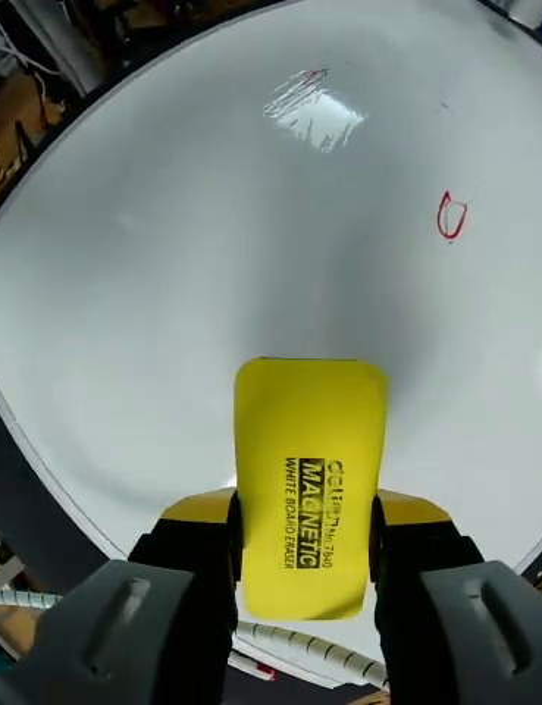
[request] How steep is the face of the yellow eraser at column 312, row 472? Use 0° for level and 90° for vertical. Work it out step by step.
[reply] Normal (right, down, forward): x=-0.07, y=-0.09, z=-0.99
Up: x=-0.08, y=-0.01, z=-1.00
Result: 4°
